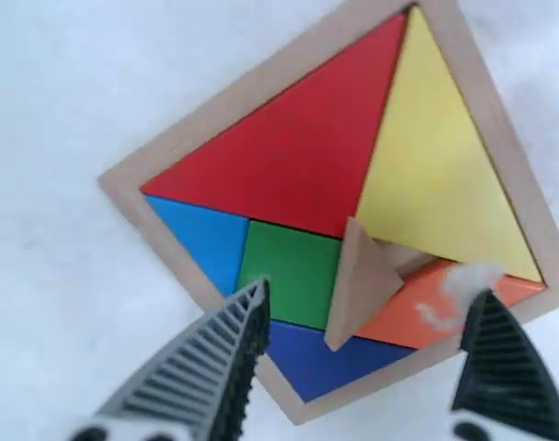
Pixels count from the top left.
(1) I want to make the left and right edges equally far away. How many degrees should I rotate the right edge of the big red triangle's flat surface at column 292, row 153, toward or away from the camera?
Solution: turn it away from the camera by 1 deg
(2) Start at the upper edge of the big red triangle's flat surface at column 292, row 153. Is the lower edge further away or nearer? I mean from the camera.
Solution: further away
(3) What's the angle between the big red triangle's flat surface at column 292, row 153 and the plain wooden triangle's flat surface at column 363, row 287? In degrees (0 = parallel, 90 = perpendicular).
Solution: 16 deg
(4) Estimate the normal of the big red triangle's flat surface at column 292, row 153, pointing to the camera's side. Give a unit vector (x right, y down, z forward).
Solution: [-0.05, 0.32, -0.95]
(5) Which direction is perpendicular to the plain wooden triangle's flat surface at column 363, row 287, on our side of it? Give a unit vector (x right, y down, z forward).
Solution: [0.23, 0.29, -0.93]
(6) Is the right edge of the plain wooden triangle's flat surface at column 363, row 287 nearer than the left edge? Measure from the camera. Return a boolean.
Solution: false
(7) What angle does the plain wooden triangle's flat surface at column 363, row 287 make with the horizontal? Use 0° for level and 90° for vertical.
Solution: 16 deg
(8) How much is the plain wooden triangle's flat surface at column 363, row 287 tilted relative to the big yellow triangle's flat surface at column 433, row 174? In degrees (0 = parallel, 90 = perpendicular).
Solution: 14 deg
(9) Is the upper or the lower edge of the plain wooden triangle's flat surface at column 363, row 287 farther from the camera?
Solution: the lower edge
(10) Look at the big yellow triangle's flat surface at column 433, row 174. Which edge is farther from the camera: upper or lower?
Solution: the lower edge
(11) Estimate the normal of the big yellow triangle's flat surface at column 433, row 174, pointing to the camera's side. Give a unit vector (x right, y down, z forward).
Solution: [-0.01, 0.32, -0.95]
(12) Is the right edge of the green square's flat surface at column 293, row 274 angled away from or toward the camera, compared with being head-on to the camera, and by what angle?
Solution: toward the camera by 2 deg
